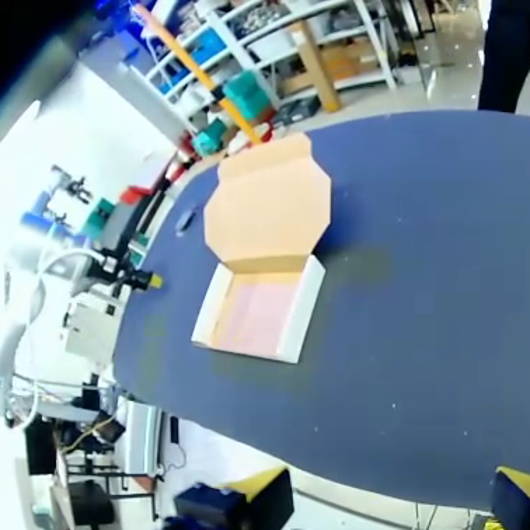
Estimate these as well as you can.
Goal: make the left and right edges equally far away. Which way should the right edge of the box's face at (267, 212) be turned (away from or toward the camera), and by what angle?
turn it 42 degrees away from the camera
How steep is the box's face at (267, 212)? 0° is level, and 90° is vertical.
36 degrees
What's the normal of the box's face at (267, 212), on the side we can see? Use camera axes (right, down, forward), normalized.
x=-0.67, y=0.11, z=-0.73
